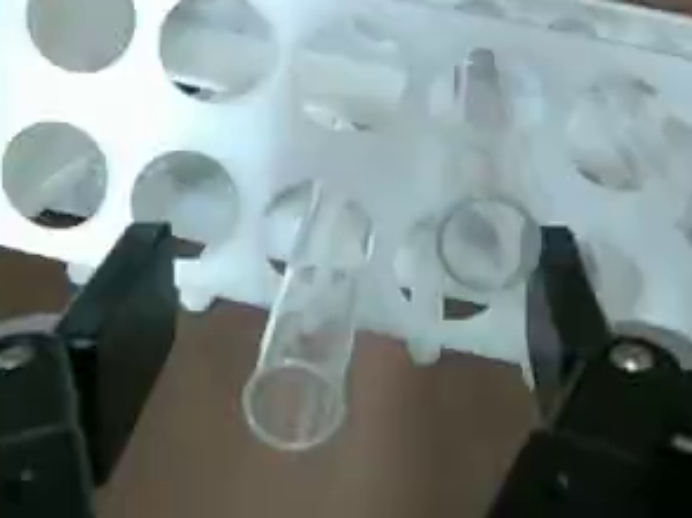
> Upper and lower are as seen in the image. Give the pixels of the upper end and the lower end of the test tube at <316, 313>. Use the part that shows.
<346, 189> and <282, 450>
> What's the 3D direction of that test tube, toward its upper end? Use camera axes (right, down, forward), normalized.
x=0.12, y=-0.55, z=0.82
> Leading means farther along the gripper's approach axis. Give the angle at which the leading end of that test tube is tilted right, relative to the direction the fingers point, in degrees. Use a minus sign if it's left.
3
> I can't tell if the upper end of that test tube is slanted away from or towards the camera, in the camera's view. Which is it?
away
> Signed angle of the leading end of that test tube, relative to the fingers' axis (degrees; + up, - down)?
9
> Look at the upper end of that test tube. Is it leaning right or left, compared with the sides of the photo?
right
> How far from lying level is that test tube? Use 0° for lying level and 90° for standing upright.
79°
